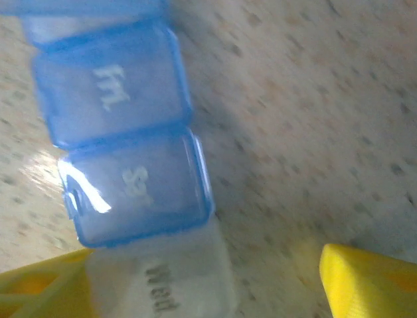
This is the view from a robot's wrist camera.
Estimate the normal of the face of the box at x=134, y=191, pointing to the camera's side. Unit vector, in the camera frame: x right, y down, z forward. [-0.07, 0.09, -0.99]
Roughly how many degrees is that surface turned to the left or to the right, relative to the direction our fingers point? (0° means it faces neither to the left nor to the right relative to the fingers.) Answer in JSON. {"direction": "left", "degrees": 2}
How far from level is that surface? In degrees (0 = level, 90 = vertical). 2 deg
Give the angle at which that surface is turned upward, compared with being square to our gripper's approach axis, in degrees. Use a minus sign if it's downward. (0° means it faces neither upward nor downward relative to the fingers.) 20
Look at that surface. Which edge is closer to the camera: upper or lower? upper
